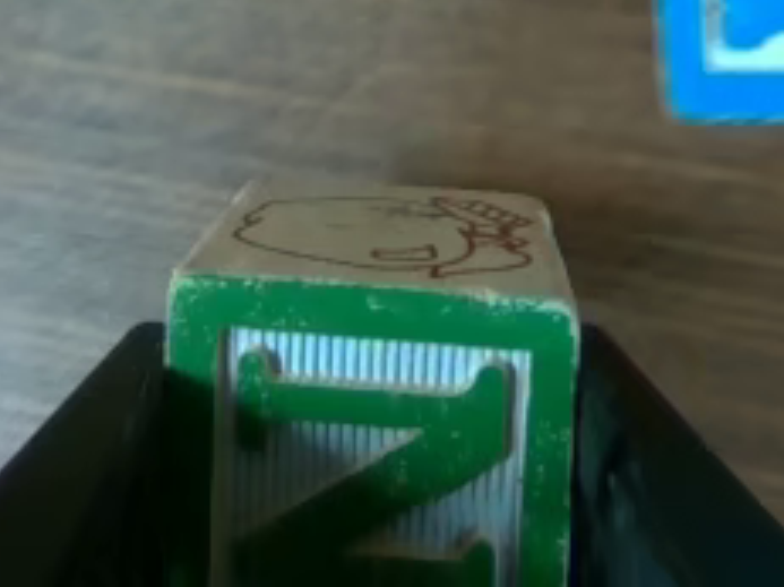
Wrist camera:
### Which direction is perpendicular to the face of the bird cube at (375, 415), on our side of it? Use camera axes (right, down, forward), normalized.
(-0.08, 0.32, -0.95)

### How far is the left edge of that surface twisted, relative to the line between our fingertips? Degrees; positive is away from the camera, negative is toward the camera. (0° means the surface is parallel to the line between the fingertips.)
5

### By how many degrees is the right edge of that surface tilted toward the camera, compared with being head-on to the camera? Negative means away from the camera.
6

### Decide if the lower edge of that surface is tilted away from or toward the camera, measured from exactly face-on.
Away

